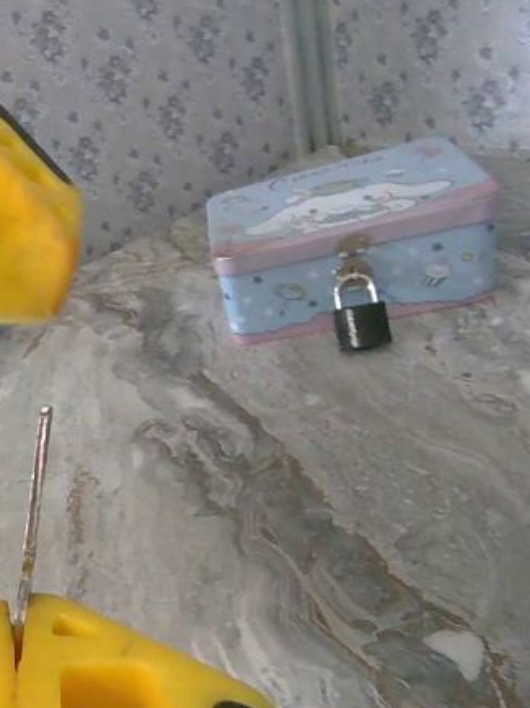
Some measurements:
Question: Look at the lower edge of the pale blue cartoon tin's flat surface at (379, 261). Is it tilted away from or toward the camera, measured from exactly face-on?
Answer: away from the camera

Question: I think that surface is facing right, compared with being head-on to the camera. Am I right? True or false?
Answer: true

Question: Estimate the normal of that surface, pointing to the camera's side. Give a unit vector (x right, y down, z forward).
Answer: [0.12, 0.63, -0.77]

